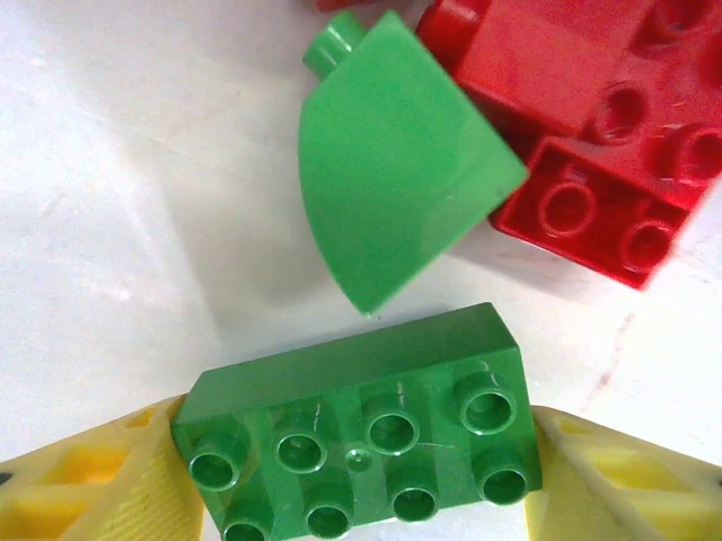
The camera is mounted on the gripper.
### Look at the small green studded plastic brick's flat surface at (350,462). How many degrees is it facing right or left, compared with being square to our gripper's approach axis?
1° right.

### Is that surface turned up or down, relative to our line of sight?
Down.

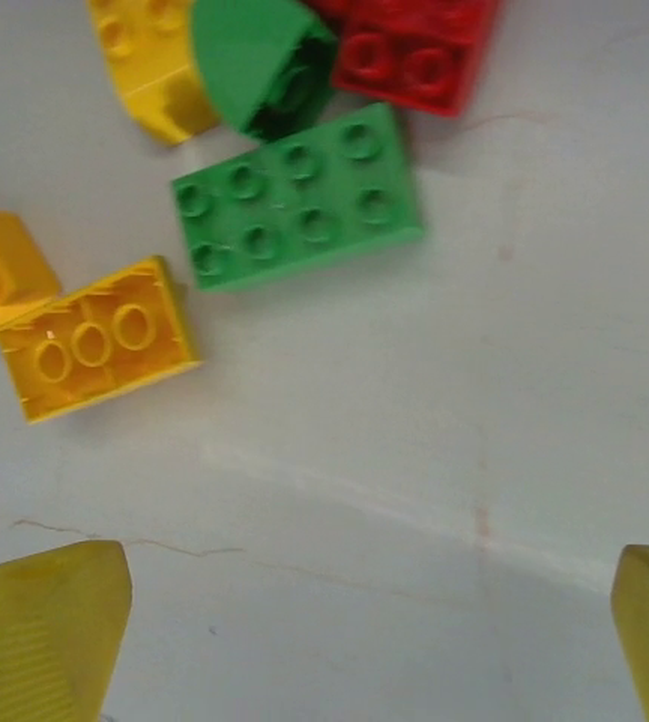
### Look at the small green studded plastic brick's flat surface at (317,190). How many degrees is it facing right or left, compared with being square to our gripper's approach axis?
17° left.

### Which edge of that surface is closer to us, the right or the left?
The right edge.

